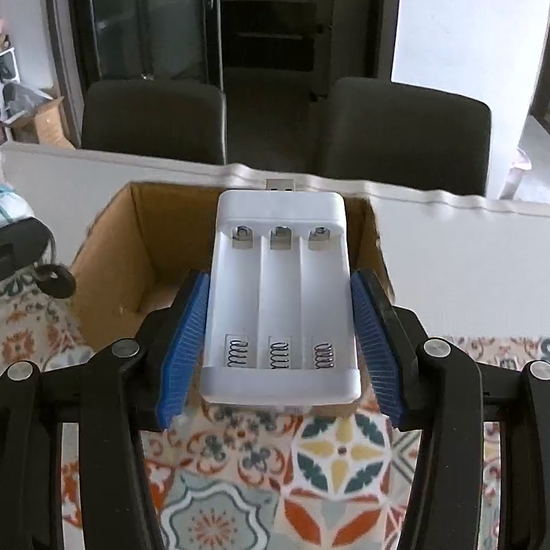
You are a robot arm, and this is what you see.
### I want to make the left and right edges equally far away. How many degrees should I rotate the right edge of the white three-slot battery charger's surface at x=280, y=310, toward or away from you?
Turn it toward me by 2 degrees.

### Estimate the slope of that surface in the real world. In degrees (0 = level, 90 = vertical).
13 degrees.

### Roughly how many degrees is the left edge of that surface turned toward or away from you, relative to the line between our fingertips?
Toward by 1 degree.

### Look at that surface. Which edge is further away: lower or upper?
Upper.

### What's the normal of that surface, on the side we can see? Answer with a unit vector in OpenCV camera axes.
[0.02, -0.48, -0.88]

